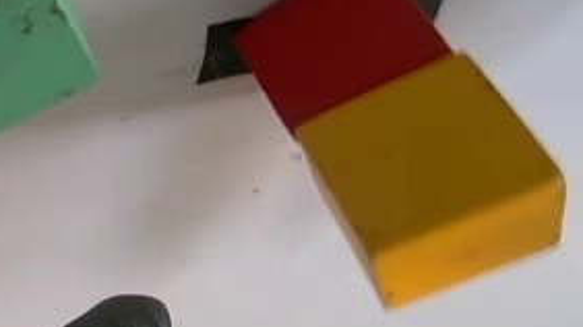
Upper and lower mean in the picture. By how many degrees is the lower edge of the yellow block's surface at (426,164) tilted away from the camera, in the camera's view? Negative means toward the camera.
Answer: -22
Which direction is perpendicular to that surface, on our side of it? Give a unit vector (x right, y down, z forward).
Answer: (-0.18, -0.37, -0.91)
